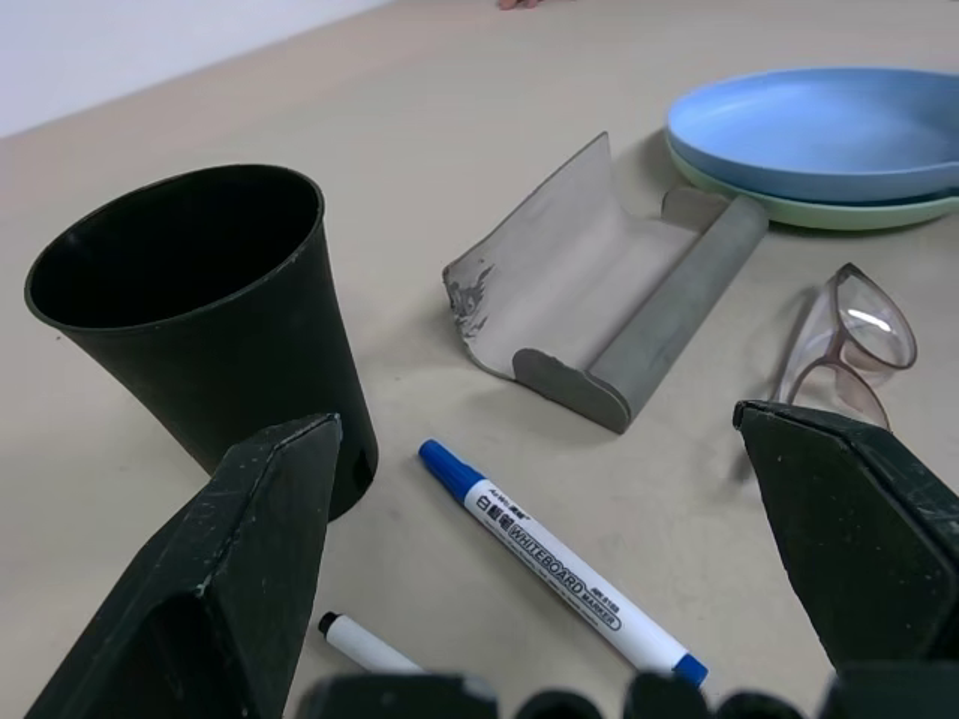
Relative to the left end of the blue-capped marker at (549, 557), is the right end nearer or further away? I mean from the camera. Nearer
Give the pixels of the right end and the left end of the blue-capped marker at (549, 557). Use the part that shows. (696, 689) and (423, 444)
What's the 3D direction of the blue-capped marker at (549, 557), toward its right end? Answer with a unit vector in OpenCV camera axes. x=0.68, y=0.50, z=-0.54
